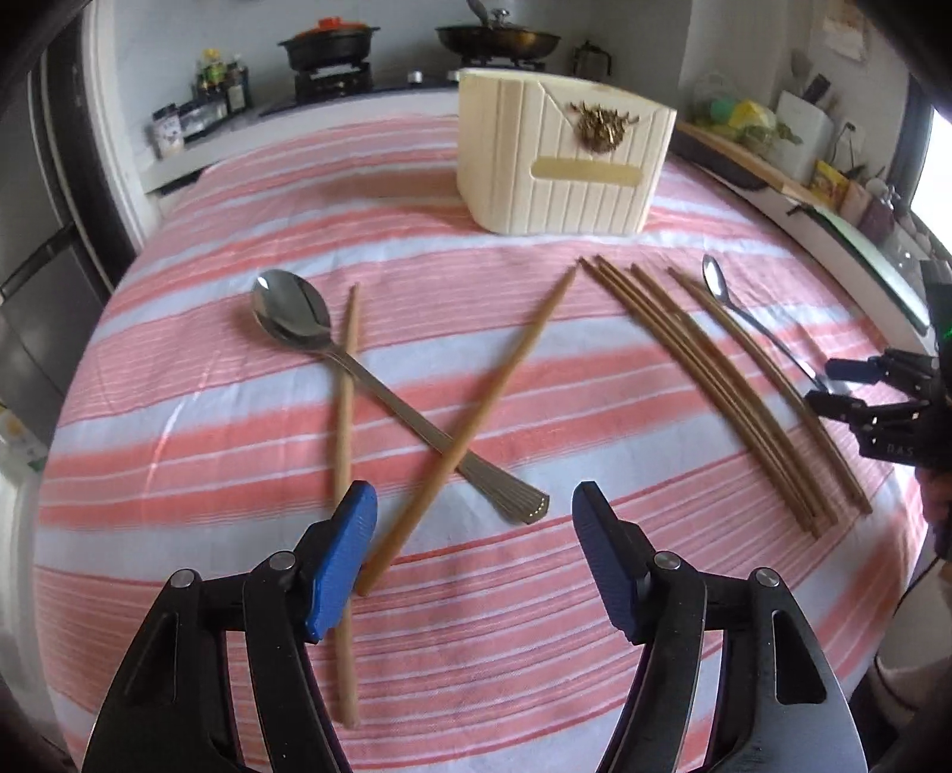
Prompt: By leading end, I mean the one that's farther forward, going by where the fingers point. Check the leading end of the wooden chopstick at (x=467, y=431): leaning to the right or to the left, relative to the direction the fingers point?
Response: To the right

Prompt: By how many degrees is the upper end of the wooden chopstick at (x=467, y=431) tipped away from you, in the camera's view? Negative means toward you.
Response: 37

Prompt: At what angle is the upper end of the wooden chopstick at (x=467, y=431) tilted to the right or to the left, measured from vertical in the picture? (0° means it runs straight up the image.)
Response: To the right by 33°

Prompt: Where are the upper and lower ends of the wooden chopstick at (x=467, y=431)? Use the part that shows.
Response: (x=574, y=266) and (x=359, y=593)

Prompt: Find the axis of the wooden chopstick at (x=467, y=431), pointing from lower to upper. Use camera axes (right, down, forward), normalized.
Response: [0.48, -0.69, 0.55]

